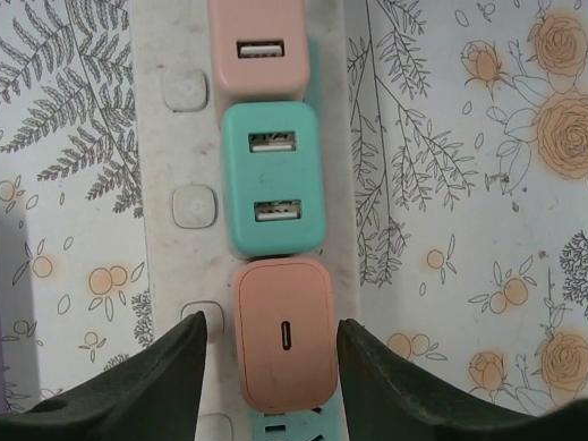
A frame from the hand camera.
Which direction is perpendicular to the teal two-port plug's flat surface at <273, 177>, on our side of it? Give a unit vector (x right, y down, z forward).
(0.17, -0.09, -0.98)
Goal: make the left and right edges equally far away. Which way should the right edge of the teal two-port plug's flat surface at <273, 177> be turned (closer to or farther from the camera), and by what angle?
Turn it 7° closer to the camera.
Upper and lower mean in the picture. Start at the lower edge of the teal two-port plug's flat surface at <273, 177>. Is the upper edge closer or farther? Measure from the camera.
Farther.
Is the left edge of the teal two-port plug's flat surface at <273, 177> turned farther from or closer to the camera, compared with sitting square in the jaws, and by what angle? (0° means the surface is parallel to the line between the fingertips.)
8° closer.
